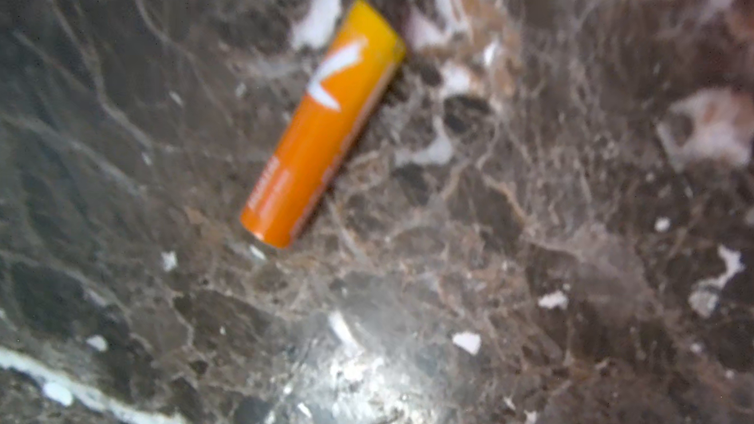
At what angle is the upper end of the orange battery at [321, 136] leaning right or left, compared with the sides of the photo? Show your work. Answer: Ends: upper [385, 20]; lower [262, 241]
Result: Right by 29 degrees
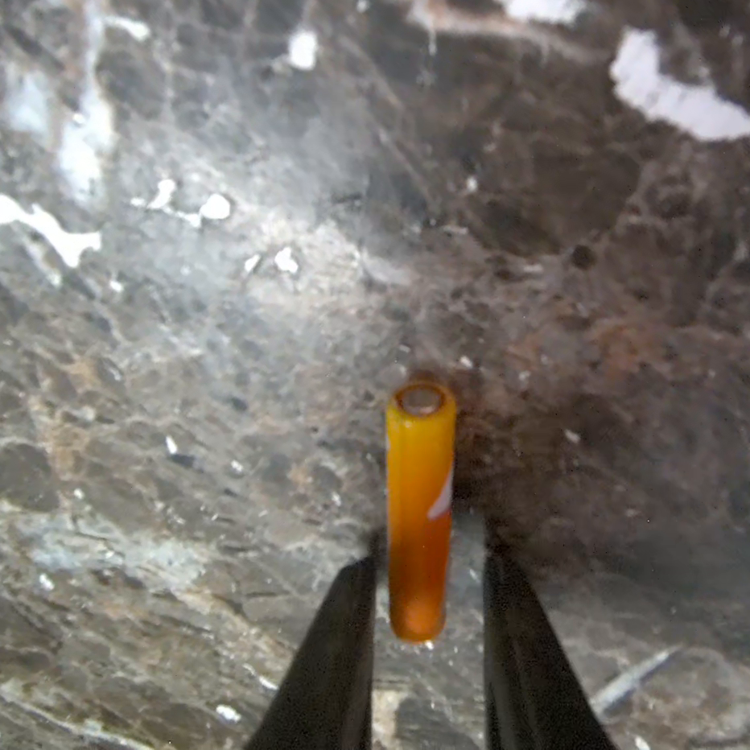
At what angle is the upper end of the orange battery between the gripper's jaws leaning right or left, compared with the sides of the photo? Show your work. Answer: Ends: upper [424, 381]; lower [414, 641]
Result: Right by 2 degrees
